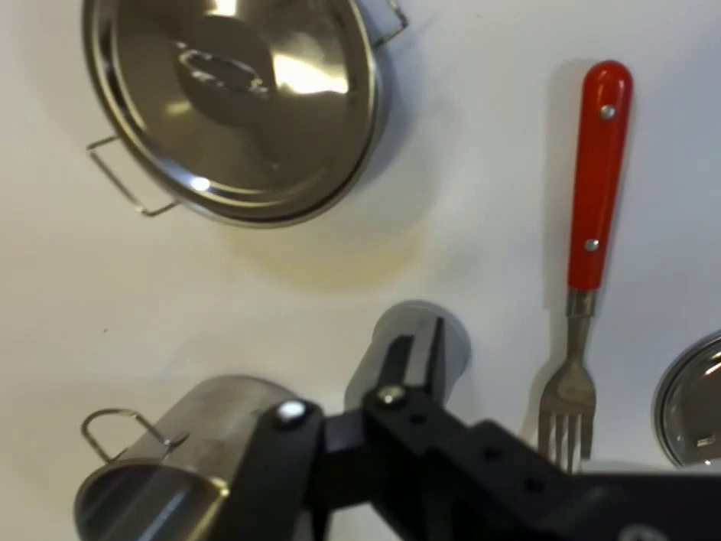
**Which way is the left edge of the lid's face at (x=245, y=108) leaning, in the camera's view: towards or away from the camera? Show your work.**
Normal (right, down, forward): (-0.27, 0.29, -0.92)
Result: Away

